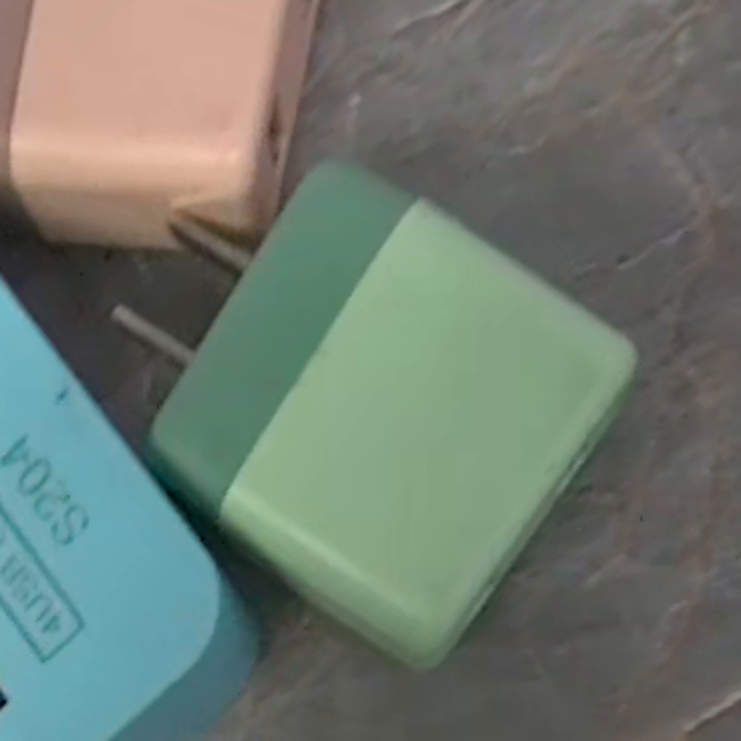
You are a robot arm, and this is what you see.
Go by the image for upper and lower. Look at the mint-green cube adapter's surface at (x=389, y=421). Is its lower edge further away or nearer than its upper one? nearer
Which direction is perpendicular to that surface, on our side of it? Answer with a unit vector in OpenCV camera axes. (-0.04, -0.28, -0.96)
